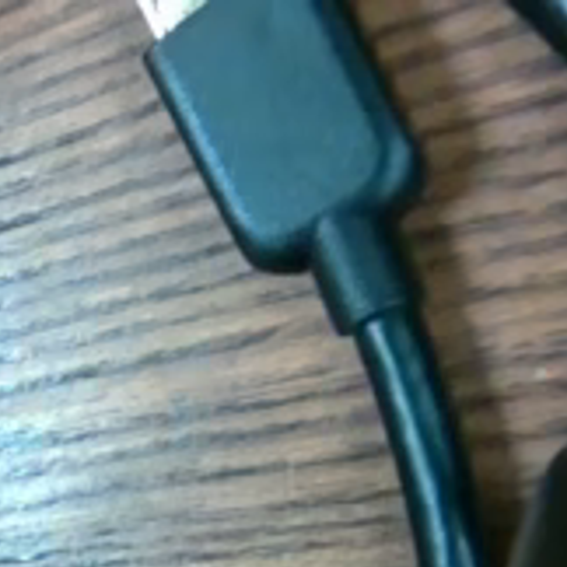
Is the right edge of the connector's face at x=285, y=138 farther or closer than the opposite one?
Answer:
closer
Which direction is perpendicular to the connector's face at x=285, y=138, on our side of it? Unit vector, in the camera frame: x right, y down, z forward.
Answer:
(-0.19, -0.05, -0.98)
